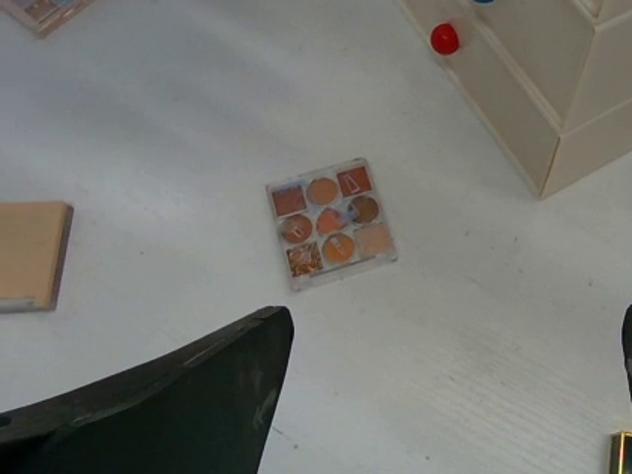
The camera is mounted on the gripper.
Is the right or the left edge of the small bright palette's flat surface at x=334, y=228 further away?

Left

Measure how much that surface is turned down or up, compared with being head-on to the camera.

23° up

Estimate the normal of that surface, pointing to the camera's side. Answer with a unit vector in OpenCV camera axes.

x=-0.23, y=-0.38, z=-0.90

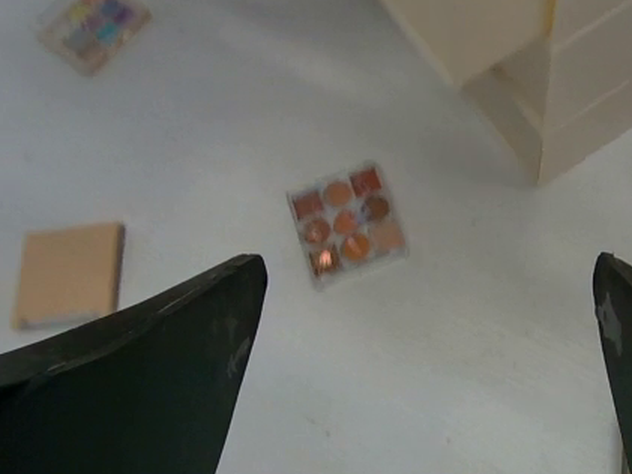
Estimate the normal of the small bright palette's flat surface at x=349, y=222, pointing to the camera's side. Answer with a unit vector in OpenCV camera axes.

x=-0.32, y=-0.31, z=-0.89

